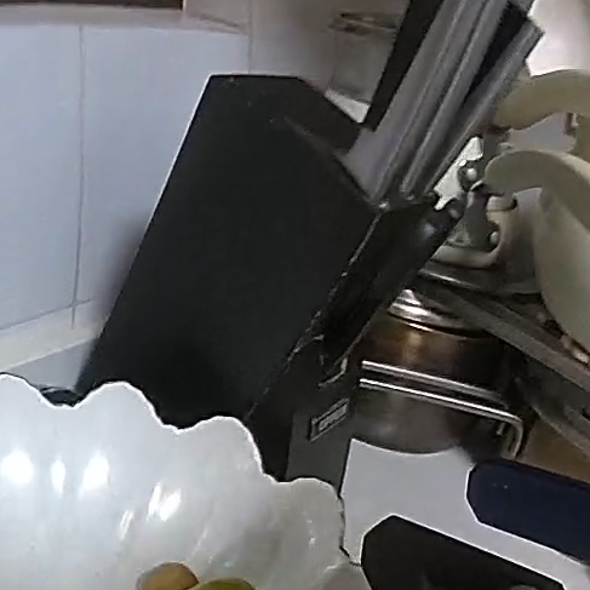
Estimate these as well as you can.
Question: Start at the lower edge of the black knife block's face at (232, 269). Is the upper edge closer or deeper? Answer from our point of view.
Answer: closer

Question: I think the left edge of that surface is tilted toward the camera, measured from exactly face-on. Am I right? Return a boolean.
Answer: false

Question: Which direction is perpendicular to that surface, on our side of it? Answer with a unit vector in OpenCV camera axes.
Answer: (-0.52, 0.18, -0.84)

